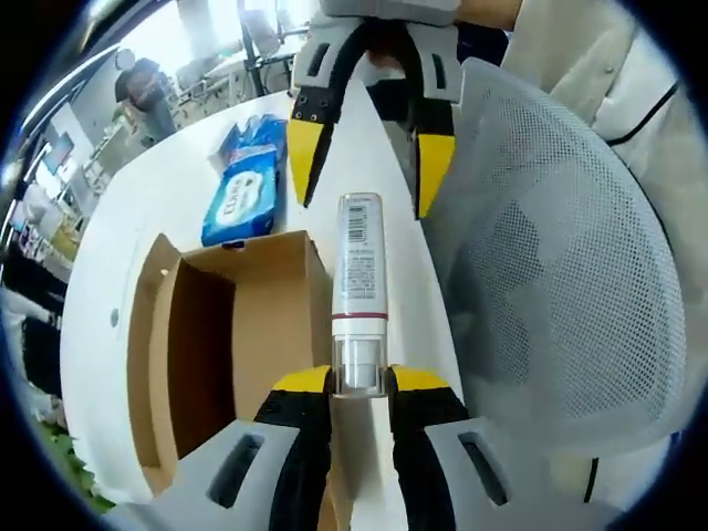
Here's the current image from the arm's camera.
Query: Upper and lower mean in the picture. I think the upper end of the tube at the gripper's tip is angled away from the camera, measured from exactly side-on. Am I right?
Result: Yes
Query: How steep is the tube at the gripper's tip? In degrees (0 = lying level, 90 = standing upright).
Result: 4 deg
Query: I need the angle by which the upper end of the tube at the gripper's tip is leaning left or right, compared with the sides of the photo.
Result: 0 deg
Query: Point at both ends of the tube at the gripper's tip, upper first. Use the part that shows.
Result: (361, 193) and (360, 397)
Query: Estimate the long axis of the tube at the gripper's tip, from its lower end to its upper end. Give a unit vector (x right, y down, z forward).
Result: (0.02, -0.93, 0.38)
